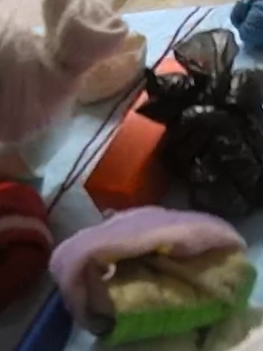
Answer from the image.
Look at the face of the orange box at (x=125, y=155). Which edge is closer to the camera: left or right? Right.
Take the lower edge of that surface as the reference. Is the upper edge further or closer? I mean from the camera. Further.
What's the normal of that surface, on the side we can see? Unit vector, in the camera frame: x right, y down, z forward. (-0.30, -0.62, -0.72)
